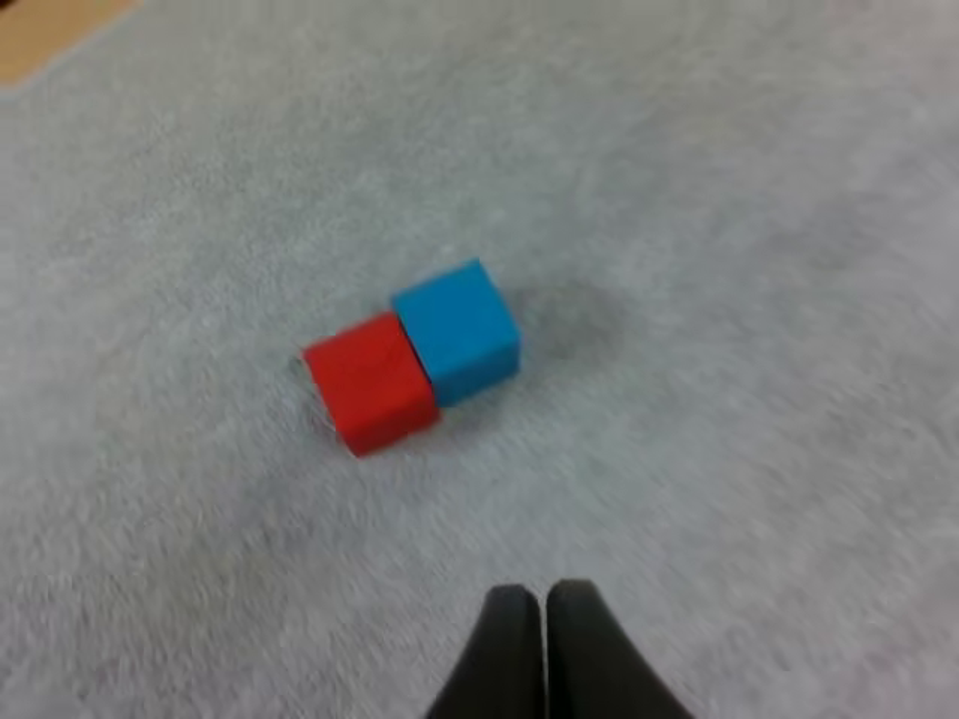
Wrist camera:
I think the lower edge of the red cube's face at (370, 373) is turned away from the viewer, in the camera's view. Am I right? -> nope
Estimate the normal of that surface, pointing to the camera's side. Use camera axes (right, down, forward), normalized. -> (-0.01, -0.30, -0.96)
